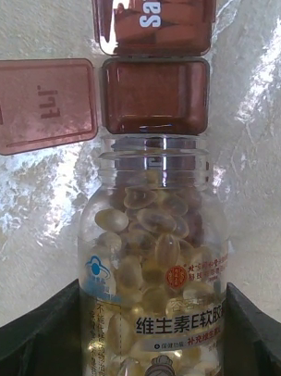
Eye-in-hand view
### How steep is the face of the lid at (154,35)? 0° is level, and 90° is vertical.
6°

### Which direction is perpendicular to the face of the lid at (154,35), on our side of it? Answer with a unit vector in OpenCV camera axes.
[-0.02, 0.45, -0.89]

